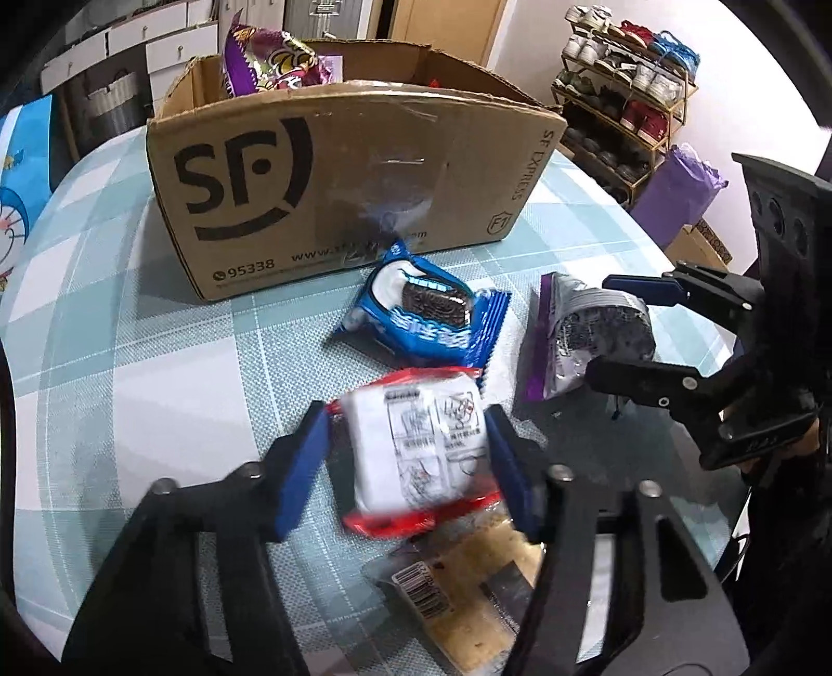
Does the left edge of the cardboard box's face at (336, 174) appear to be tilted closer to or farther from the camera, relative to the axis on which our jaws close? Closer to the camera.
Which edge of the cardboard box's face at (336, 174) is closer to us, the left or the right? The left edge.
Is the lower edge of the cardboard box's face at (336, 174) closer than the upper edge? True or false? False.
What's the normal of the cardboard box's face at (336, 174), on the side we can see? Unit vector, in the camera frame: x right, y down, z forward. x=0.42, y=0.82, z=-0.38
